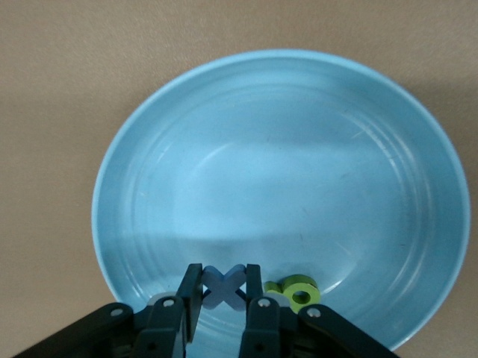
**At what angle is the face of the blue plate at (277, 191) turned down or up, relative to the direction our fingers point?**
14° down

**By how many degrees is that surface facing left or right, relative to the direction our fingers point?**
3° left

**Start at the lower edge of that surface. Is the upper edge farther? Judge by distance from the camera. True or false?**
false

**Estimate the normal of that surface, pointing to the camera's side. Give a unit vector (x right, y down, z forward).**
x=-0.06, y=0.32, z=-0.95

